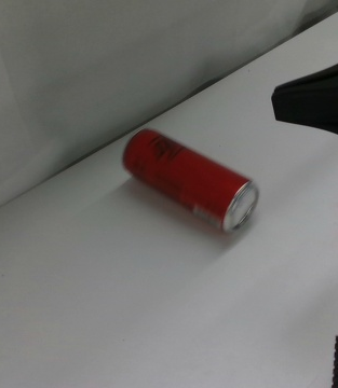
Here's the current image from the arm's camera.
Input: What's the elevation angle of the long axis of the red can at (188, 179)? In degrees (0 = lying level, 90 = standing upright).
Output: 2°
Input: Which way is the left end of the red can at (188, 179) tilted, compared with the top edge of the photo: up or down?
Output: Up
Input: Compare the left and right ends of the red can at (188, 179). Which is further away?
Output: The left end
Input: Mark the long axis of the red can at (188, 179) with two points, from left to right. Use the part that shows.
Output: (128, 142) and (249, 216)
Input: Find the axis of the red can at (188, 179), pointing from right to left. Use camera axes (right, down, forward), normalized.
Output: [-0.75, -0.48, 0.45]
